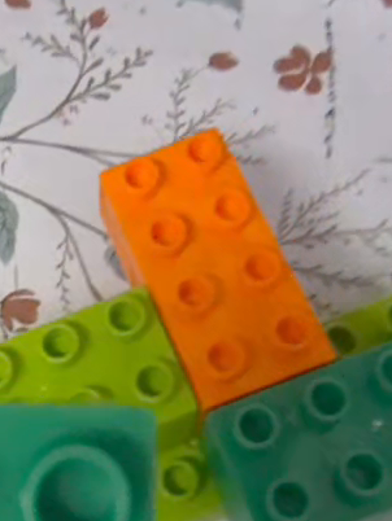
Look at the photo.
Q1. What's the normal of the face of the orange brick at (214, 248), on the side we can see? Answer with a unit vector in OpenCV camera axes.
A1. (0.11, -0.49, -0.87)

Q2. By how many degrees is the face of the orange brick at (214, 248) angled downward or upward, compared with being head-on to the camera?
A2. Upward by 30 deg.

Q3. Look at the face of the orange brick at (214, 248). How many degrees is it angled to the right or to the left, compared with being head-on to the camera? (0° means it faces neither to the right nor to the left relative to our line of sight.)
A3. To the right by 8 deg.

